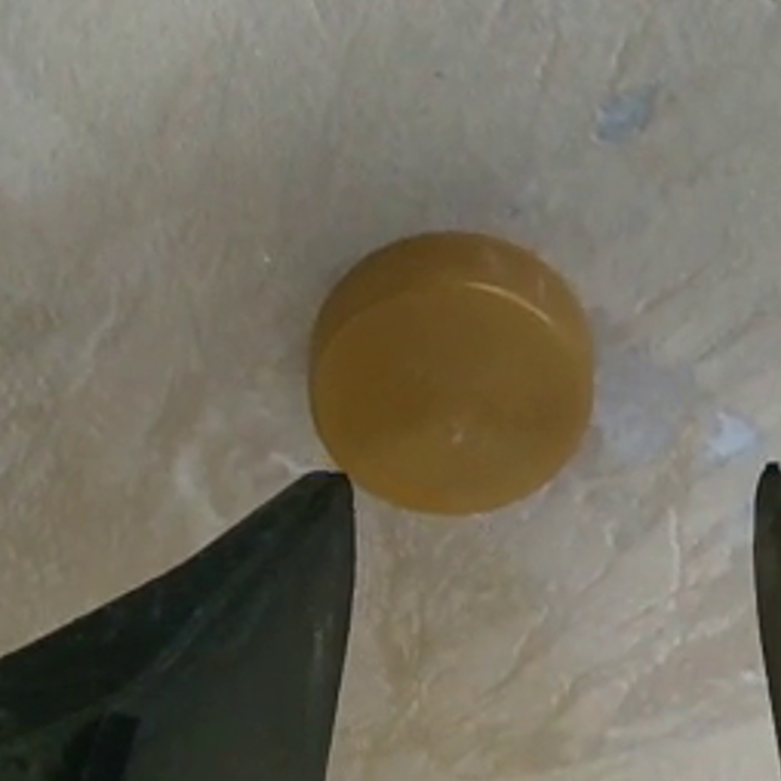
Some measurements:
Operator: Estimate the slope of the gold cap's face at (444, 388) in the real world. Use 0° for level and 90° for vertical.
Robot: 3 degrees
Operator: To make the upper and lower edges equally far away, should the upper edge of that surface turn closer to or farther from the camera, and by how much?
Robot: turn it 28 degrees farther from the camera
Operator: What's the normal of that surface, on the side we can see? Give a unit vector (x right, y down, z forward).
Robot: (-0.03, 0.47, -0.88)
